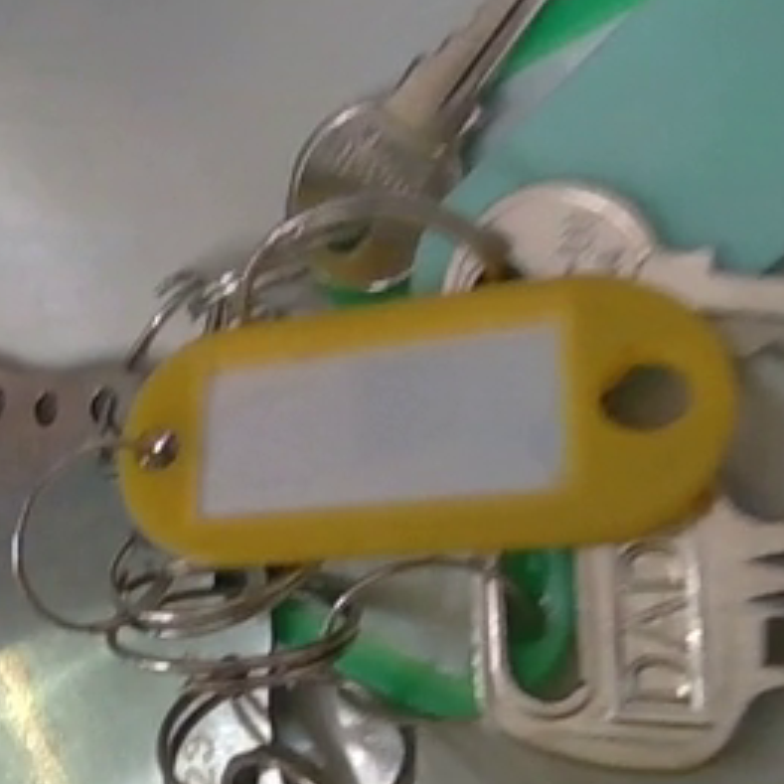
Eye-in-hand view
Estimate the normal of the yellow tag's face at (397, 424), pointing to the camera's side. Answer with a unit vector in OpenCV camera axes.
[-0.27, -0.36, -0.89]
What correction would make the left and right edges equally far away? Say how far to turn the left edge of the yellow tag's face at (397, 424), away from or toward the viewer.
turn it toward the viewer by 16 deg
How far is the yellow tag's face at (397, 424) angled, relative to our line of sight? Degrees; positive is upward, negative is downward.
20
